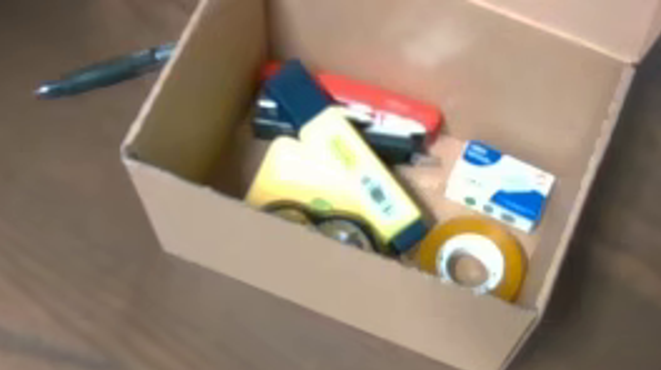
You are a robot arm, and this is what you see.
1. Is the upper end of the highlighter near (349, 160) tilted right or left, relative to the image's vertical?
left
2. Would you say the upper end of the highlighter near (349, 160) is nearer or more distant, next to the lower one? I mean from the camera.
more distant
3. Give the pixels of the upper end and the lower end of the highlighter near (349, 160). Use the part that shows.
(276, 70) and (416, 244)
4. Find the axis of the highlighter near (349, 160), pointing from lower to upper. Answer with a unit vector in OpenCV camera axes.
x=-0.62, y=-0.74, z=0.28
